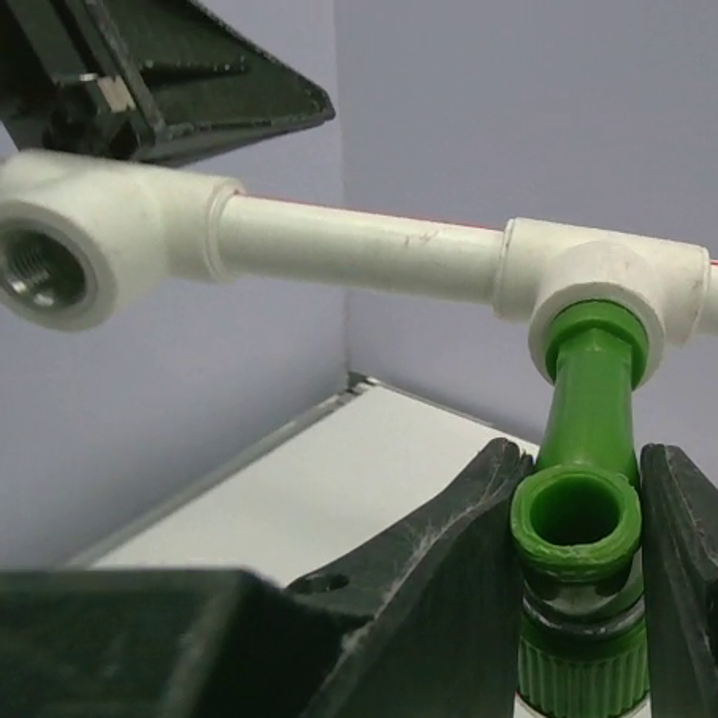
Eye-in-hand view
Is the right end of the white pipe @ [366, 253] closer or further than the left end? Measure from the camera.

closer

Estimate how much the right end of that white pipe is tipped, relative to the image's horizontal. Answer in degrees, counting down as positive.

8

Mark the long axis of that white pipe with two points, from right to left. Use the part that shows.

[499, 272] and [216, 231]

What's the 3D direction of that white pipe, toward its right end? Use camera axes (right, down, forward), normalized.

[0.95, 0.14, -0.29]

